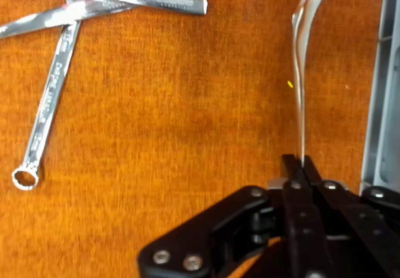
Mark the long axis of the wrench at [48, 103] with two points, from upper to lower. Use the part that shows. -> [74, 19] and [22, 190]
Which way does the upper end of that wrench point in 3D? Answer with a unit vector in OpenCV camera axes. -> [0.32, -0.94, -0.13]
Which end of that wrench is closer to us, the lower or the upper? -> the upper end
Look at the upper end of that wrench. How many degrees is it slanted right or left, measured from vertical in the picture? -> right by 17°
